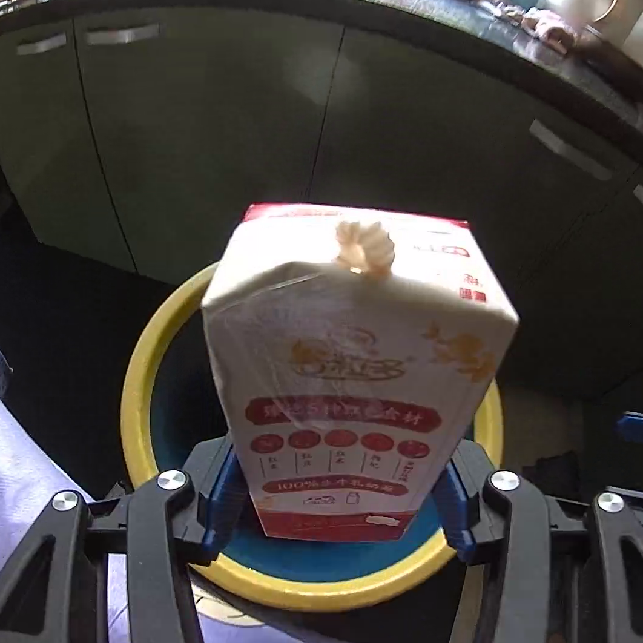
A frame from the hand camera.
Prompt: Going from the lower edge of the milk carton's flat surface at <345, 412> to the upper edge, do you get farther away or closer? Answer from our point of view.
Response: closer

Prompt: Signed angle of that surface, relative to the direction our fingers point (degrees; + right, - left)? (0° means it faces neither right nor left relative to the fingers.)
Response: -2

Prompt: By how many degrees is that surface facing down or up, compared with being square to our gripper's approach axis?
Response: 21 degrees down

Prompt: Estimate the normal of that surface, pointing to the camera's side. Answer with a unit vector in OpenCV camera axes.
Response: x=-0.05, y=0.61, z=-0.79

